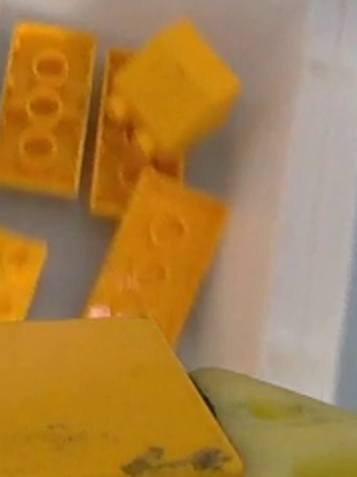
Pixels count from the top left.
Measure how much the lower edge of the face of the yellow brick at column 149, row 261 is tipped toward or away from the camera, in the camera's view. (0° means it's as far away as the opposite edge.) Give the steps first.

Normal (right, down, forward): x=0.11, y=0.10, z=-0.99
Result: 8° away from the camera.

